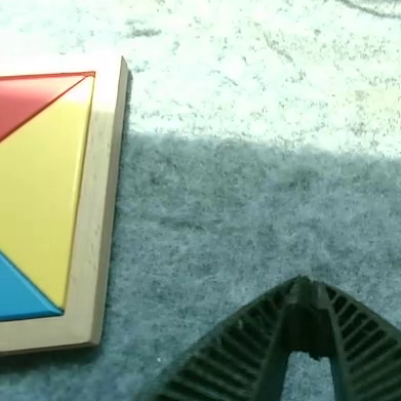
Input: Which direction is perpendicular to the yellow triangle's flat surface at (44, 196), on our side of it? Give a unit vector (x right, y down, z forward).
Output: [-0.20, -0.42, -0.88]
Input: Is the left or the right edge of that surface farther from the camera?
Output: left
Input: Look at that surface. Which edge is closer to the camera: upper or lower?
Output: lower
